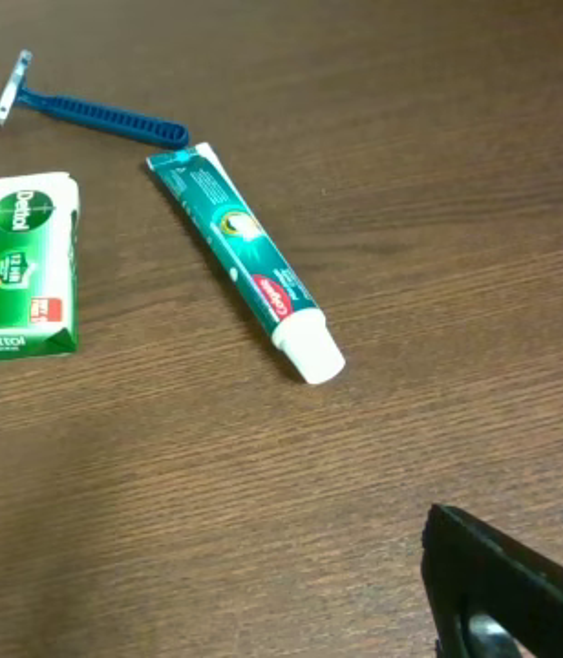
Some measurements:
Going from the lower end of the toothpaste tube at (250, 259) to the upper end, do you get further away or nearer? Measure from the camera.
Further away.
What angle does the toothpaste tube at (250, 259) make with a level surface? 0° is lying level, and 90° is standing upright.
3 degrees.
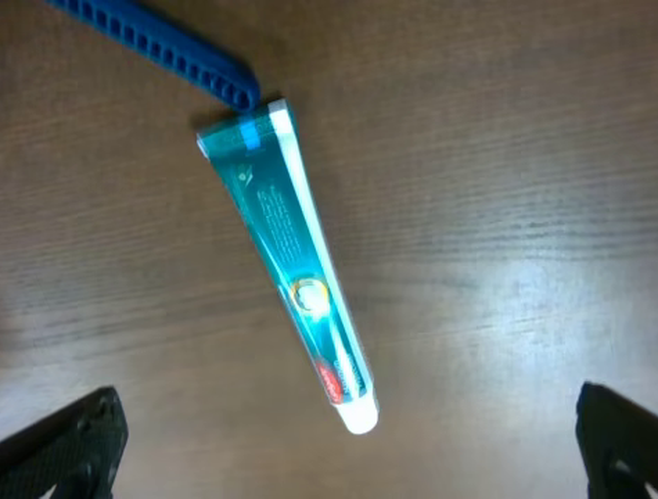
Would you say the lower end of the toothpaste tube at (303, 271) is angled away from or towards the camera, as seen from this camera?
Away.
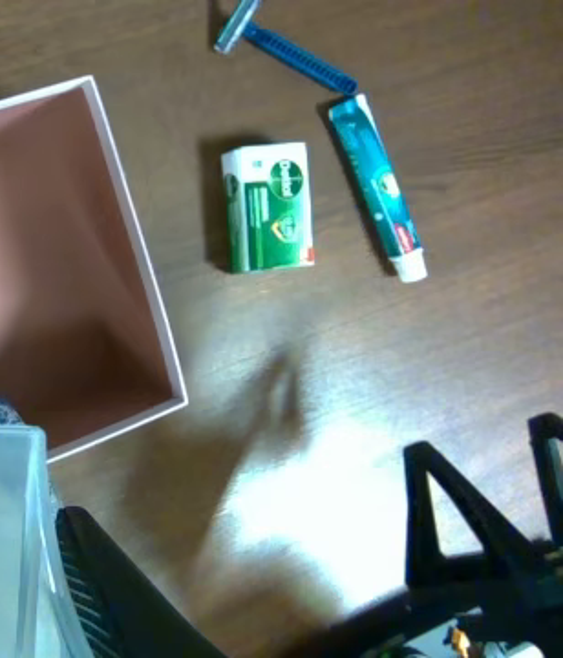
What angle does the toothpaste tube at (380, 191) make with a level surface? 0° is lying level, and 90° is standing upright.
4 degrees.
